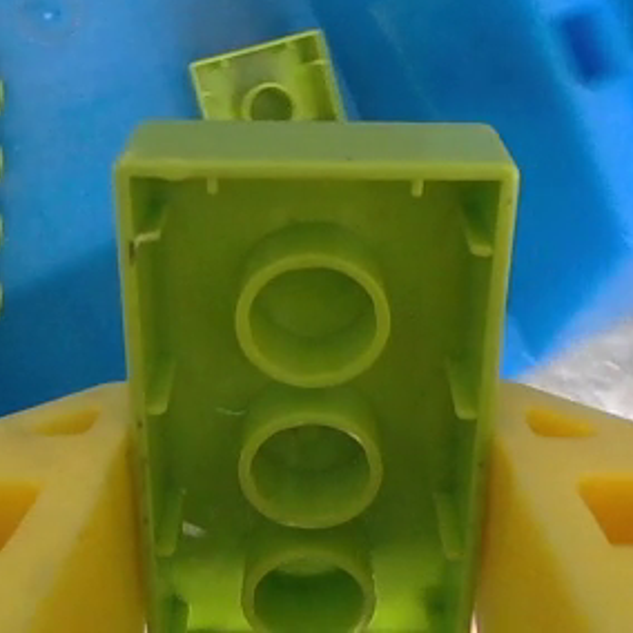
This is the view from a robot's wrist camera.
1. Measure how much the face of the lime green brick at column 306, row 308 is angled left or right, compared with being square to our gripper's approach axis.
left by 1°
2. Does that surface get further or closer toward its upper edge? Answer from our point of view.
closer
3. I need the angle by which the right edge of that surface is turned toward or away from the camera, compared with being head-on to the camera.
toward by 1°
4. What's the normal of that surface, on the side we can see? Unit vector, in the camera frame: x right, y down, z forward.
[-0.01, 0.46, -0.89]
